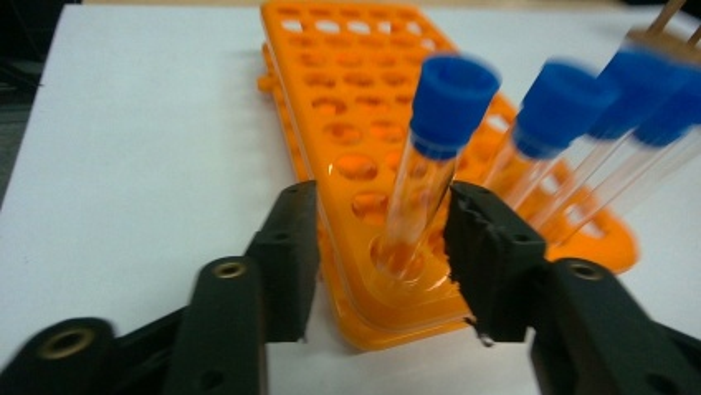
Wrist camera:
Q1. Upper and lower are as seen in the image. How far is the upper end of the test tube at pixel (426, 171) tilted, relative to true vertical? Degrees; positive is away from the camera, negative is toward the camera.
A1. -3

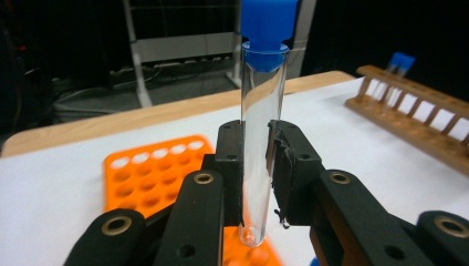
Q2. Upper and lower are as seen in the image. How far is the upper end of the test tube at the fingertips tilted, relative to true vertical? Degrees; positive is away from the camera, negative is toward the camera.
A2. 3

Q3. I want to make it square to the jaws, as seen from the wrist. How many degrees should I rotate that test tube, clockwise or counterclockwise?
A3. 0°

